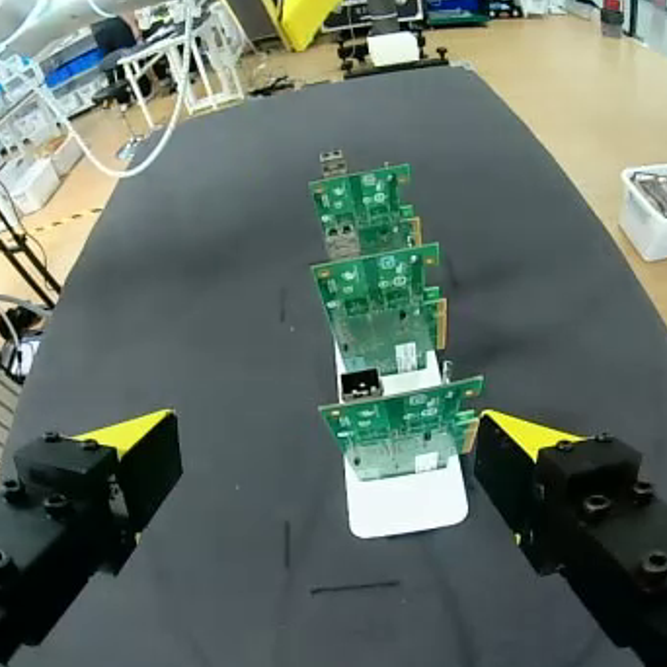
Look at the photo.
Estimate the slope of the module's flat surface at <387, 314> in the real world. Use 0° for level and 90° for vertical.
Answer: 89°.
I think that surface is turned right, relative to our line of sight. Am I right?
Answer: Yes.
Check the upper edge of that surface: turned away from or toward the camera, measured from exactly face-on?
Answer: Toward.
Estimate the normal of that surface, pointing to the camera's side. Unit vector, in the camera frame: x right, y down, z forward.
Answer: (0.09, 0.80, -0.60)
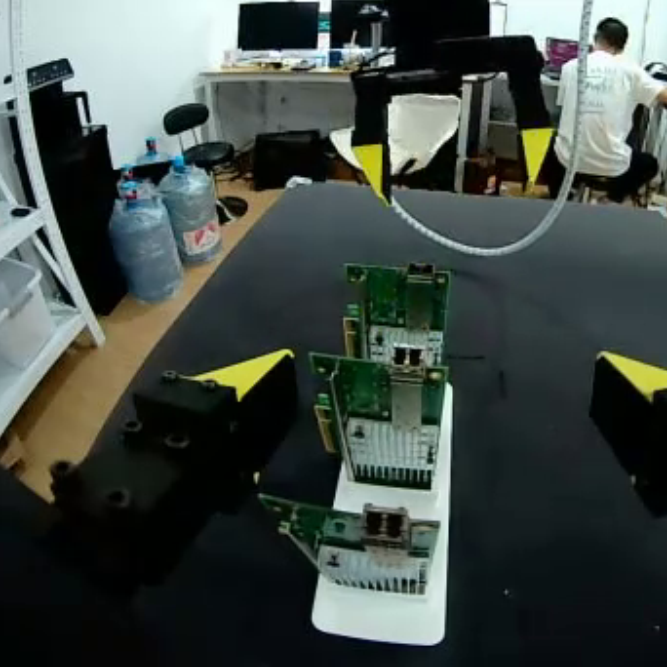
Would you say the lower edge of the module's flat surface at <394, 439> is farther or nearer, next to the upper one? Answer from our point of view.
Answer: Farther.
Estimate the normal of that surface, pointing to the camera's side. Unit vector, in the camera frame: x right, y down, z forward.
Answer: (-0.22, 0.68, -0.70)
